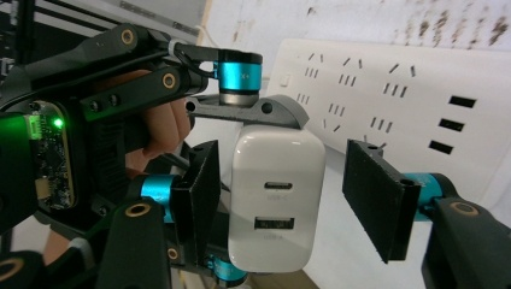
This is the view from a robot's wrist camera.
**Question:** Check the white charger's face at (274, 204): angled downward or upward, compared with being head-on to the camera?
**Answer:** Down.

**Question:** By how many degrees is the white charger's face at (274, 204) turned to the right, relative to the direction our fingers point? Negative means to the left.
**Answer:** -3

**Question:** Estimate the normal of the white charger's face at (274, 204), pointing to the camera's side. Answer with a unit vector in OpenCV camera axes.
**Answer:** [-0.05, 0.24, -0.97]

